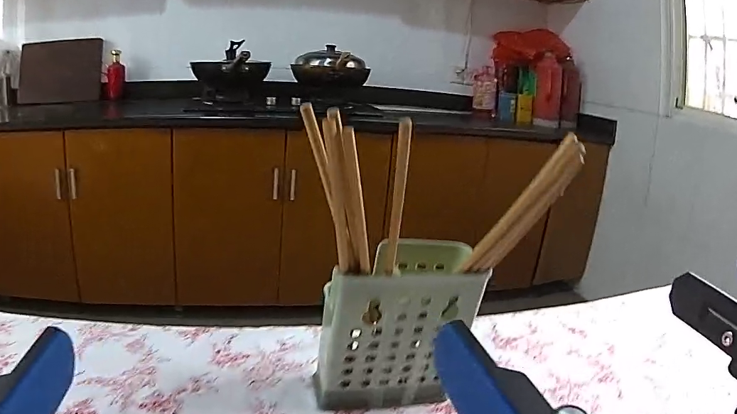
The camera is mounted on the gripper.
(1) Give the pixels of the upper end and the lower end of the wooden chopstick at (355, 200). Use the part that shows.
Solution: (346, 127) and (363, 274)
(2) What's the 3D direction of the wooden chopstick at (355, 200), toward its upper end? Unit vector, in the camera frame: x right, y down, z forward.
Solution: (-0.07, -0.76, -0.65)
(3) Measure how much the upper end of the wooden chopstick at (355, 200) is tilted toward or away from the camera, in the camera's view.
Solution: toward the camera by 41 deg
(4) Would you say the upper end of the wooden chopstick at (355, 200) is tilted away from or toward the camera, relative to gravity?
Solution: toward the camera
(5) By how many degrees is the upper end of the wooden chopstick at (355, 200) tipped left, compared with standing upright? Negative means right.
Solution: 11
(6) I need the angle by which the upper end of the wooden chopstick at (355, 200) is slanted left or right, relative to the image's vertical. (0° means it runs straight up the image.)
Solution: left by 7 deg
